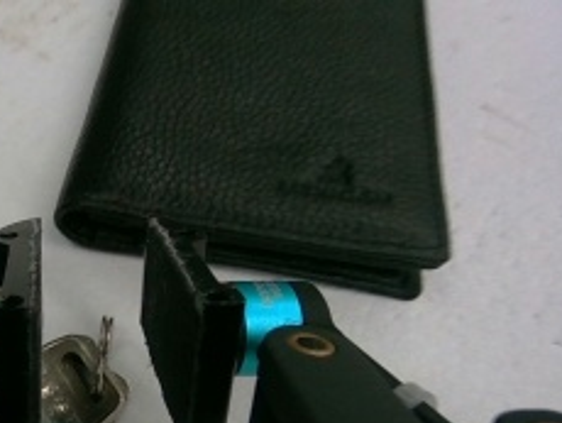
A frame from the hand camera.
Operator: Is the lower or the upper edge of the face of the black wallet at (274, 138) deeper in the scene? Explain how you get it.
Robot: Normal (right, down, forward): [0.24, -0.57, -0.79]
Result: the upper edge
